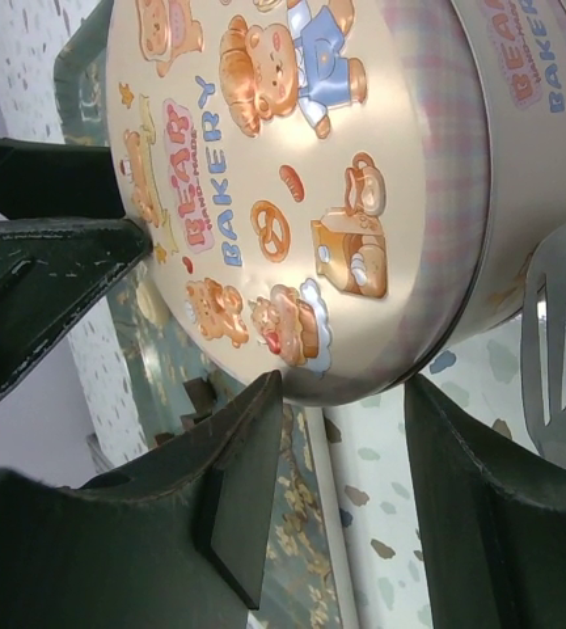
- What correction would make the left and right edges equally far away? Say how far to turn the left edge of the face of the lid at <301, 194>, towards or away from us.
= turn it towards us by 45°
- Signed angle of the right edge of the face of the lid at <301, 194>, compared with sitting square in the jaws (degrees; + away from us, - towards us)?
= -39
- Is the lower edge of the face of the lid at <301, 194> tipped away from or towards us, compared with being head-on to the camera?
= away
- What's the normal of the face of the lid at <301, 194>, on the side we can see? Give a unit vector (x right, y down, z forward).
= (-0.72, 0.30, -0.63)
